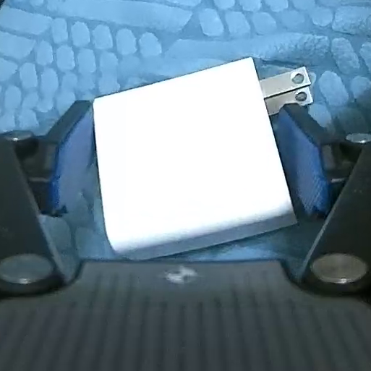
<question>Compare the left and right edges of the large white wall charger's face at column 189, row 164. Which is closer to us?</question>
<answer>the right edge</answer>
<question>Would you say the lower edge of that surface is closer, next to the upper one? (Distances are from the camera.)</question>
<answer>yes</answer>
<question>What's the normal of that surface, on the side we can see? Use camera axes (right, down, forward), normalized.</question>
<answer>[-0.21, -0.21, -0.95]</answer>
